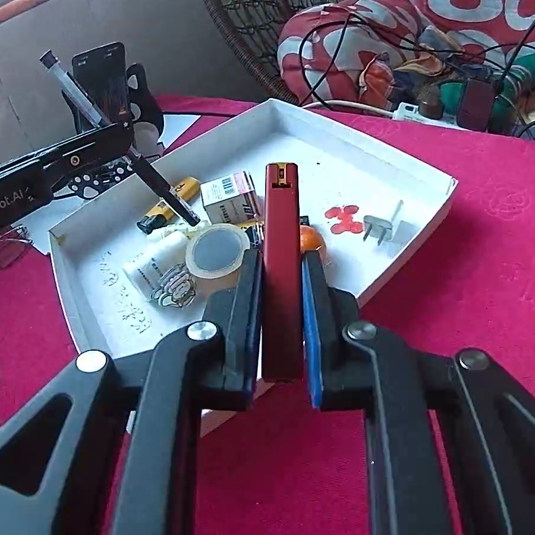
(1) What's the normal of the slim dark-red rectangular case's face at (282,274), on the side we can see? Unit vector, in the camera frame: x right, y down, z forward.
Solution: x=-0.07, y=-0.44, z=-0.90
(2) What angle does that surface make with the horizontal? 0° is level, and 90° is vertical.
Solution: 13 degrees.
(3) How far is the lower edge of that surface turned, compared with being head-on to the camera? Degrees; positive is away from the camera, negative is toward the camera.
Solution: -25
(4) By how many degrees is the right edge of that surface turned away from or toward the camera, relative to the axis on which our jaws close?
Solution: Toward by 3 degrees.
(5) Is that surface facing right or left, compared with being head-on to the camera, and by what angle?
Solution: Left by 2 degrees.
